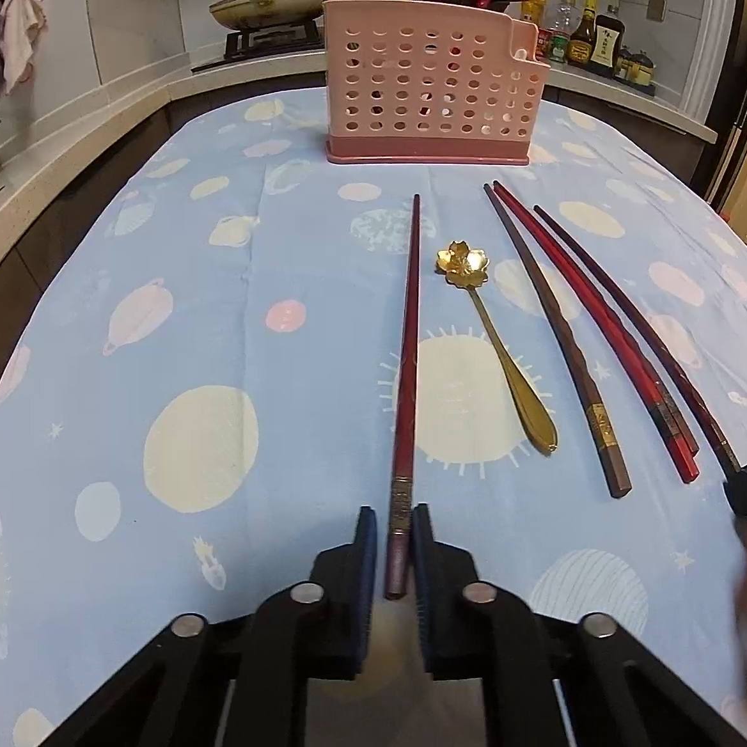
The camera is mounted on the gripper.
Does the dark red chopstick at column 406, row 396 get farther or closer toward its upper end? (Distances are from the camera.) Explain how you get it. Ends: upper column 416, row 194; lower column 394, row 599
Axis, lower to upper (right, down, forward): x=0.09, y=-0.79, z=0.60
Result: Farther
